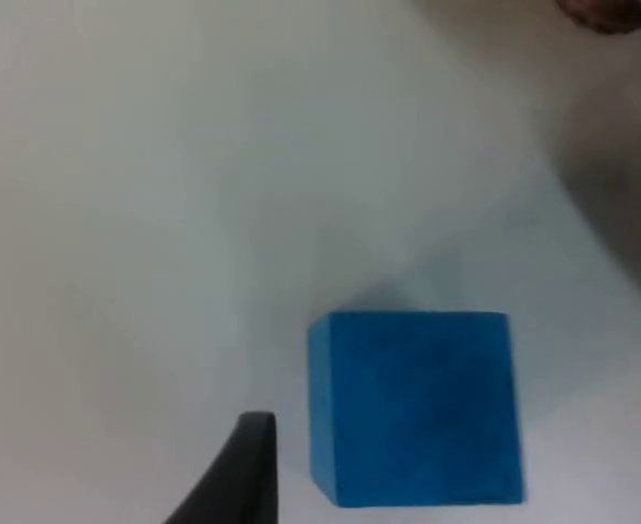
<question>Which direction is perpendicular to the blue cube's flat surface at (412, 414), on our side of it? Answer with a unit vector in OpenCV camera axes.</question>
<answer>[0.11, -0.18, -0.98]</answer>
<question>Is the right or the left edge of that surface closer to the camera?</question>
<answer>The left edge</answer>
